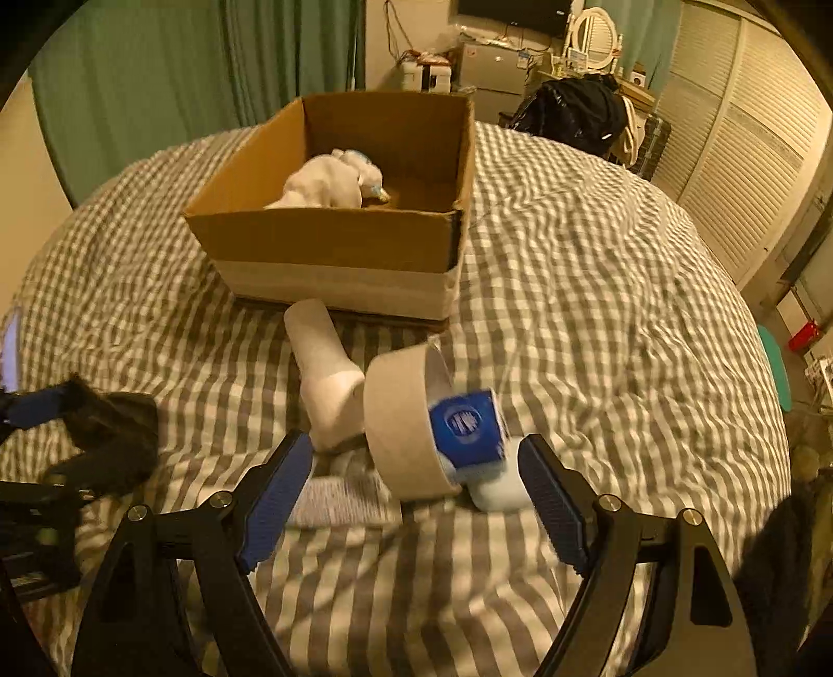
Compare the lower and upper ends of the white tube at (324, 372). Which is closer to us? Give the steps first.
Ends: upper (303, 300); lower (349, 443)
Axis, lower to upper (right, down, forward): (-0.40, -0.79, 0.47)
Result: lower

